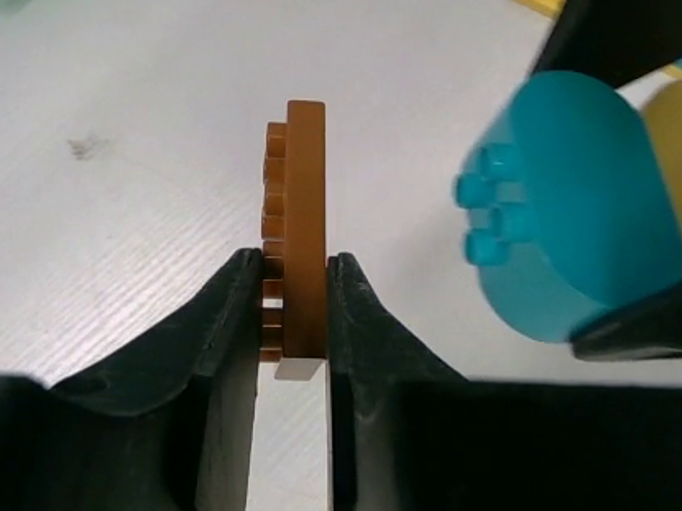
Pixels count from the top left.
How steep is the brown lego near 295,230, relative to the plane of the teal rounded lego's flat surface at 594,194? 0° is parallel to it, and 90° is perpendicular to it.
1 deg
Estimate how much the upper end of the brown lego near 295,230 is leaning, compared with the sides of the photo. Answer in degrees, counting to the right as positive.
-1
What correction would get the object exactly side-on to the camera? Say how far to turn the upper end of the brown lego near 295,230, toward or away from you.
Turn it 24 deg toward me
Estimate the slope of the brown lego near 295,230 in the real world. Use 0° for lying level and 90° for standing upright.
14 deg
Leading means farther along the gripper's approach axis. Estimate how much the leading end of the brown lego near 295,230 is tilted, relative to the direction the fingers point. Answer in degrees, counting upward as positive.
14
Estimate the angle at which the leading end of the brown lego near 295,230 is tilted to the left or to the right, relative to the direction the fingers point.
2 deg left
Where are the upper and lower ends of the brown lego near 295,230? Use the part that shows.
293,102 and 297,360
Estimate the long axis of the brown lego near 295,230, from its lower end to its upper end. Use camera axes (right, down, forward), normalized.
x=-0.04, y=-0.94, z=0.35
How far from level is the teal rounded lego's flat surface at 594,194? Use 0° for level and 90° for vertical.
18 deg
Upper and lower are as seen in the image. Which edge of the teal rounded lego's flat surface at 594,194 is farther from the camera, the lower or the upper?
Upper
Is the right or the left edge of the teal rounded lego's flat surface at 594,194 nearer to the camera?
Left
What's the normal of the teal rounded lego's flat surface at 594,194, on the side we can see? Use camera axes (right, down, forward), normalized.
x=0.18, y=-0.33, z=-0.92
